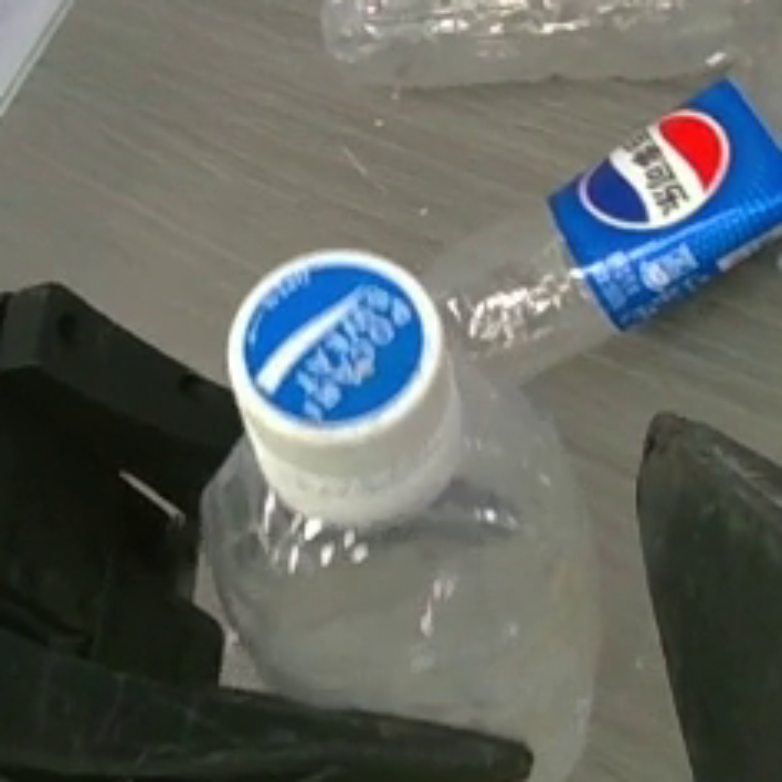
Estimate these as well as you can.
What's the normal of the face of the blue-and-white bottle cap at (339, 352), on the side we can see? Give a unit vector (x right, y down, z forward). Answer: [-0.09, -0.39, -0.92]
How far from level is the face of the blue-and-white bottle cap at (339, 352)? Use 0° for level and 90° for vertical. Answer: 24°
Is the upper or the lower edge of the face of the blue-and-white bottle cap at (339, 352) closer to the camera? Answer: Lower
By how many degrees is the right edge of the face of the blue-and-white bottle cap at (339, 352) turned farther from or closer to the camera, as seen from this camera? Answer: 7° closer
